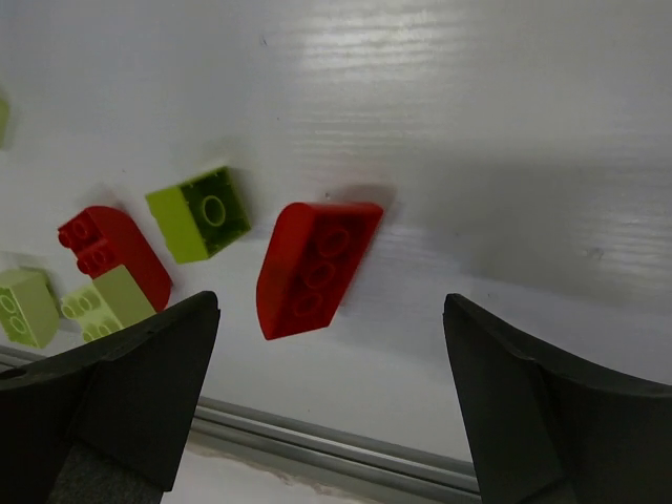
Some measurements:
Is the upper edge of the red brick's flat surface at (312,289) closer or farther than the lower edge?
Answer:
closer
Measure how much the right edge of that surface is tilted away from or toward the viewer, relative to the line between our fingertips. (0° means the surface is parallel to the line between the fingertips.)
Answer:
away from the viewer by 32 degrees
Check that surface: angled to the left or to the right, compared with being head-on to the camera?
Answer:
to the right
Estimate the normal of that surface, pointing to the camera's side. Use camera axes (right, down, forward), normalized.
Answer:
x=0.51, y=0.61, z=-0.60
